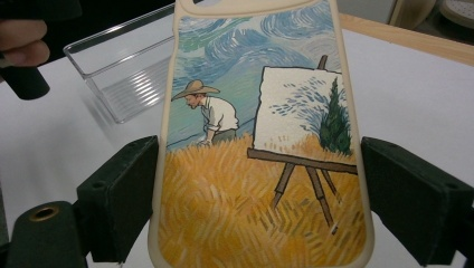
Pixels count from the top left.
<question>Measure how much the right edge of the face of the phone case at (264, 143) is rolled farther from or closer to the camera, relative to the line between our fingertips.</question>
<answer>4° closer to the camera</answer>
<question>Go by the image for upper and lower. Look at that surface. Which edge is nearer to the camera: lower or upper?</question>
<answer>The lower edge</answer>
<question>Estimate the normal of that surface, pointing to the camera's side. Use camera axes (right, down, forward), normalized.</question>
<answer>(-0.07, -0.30, -0.95)</answer>
